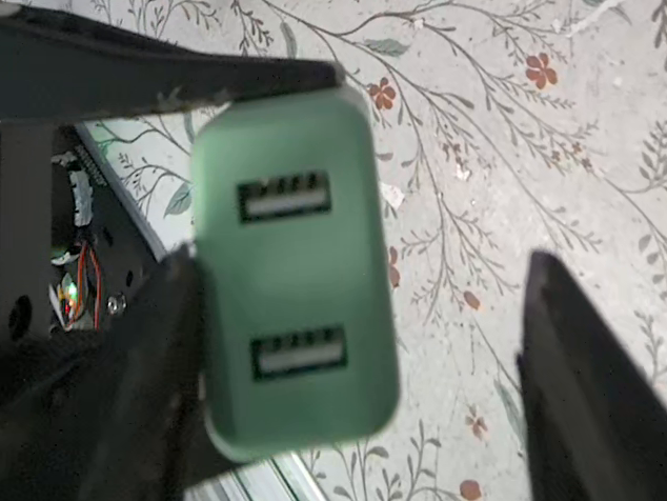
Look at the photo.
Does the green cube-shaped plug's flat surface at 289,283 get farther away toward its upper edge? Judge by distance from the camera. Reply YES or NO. NO
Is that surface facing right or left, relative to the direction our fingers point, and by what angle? 4° right
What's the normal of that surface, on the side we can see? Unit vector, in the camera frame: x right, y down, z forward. [0.03, 0.23, -0.97]
